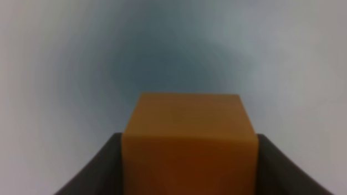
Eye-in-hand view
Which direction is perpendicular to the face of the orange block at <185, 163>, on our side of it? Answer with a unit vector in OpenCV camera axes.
(-0.04, 0.25, -0.97)
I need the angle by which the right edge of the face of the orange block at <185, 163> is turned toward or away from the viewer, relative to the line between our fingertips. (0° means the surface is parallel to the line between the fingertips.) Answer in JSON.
{"direction": "toward", "degrees": 2}
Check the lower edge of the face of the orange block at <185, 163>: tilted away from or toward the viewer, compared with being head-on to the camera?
away
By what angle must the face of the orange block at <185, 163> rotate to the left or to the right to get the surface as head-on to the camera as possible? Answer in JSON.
{"turn": "right", "degrees": 1}
